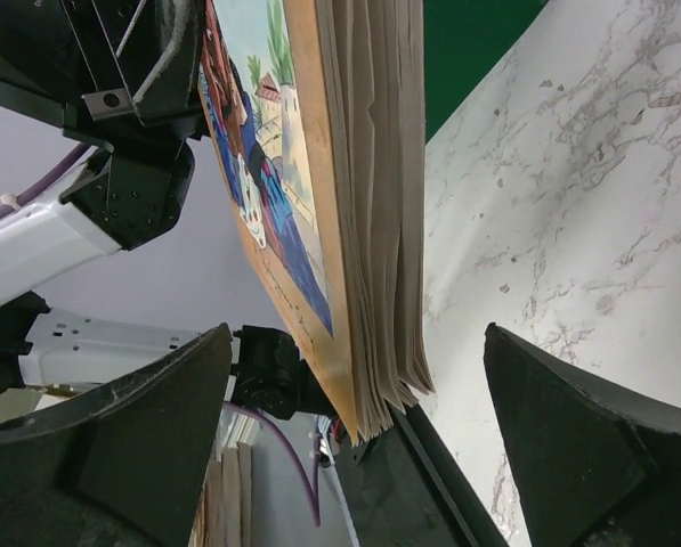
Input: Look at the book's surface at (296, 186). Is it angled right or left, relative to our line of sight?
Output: left
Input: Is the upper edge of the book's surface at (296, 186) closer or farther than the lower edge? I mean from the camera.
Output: closer
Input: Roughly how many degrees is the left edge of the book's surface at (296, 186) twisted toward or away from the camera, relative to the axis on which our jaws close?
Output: away by 62 deg
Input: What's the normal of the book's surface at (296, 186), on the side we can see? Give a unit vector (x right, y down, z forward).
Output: x=-0.89, y=0.32, z=-0.31
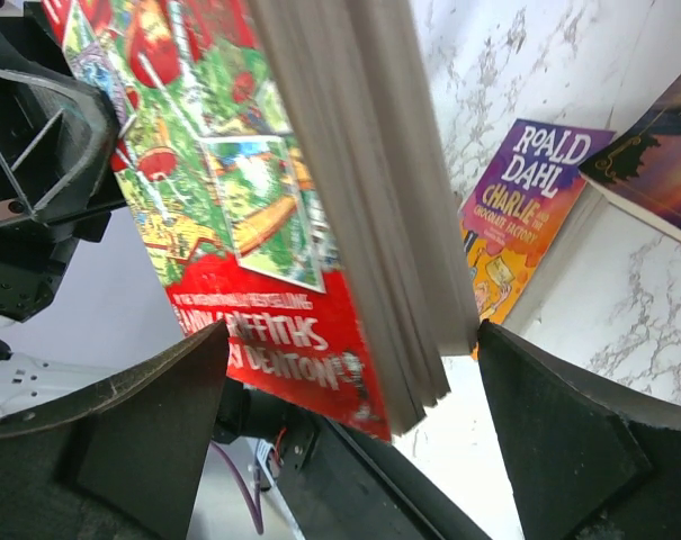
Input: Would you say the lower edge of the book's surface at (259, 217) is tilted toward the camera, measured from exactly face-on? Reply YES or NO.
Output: NO
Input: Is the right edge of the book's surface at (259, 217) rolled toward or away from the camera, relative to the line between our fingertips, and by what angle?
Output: toward by 42 deg
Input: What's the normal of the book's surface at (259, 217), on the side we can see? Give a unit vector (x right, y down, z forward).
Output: x=-0.69, y=0.41, z=-0.60
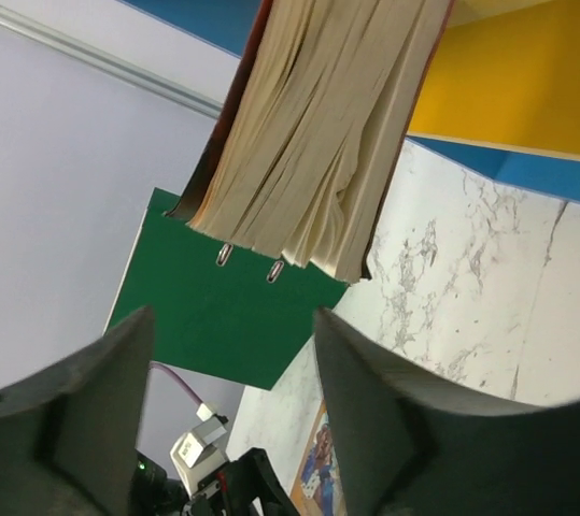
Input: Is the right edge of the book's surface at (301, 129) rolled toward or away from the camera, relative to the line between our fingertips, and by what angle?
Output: away by 8 deg
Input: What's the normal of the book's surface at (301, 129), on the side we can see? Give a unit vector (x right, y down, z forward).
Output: x=0.25, y=0.29, z=-0.92
